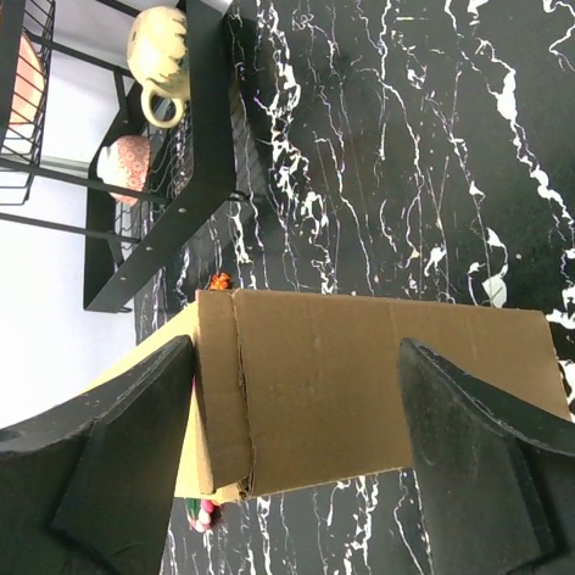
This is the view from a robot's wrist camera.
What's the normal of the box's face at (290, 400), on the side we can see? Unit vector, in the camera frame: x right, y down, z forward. x=0.47, y=-0.30, z=-0.83
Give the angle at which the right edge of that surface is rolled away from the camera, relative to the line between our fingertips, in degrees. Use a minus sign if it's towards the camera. 30
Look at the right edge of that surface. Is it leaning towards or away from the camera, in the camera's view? Away.
